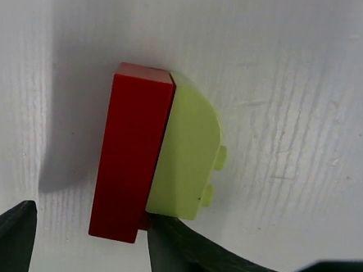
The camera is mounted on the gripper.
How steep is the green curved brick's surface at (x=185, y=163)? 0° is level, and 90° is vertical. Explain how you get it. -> Normal (right, down, forward): x=0.10, y=0.35, z=-0.93
Up: x=0.11, y=0.33, z=-0.94
Result: 1°
